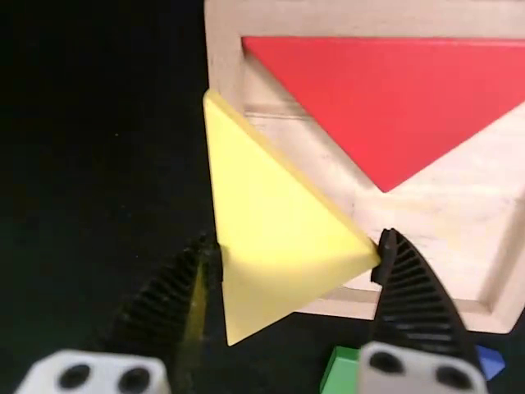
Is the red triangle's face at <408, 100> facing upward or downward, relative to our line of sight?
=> downward
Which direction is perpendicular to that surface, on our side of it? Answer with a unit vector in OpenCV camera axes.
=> x=-0.06, y=0.53, z=-0.85
